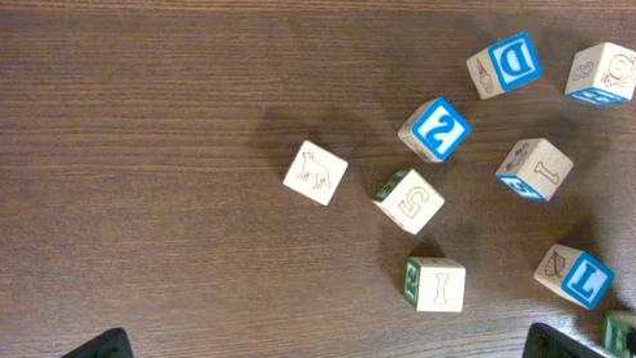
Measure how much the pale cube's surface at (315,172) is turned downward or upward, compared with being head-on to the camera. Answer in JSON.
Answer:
{"direction": "down", "degrees": 2}
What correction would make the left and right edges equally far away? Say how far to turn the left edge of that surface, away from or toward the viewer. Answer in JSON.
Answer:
{"turn": "away", "degrees": 3}
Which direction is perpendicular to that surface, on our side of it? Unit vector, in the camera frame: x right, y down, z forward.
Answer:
x=0.06, y=0.04, z=-1.00
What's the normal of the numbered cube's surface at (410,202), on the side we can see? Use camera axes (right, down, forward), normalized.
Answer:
x=0.05, y=0.02, z=-1.00
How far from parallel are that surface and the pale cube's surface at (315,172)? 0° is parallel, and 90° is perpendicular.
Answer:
1°
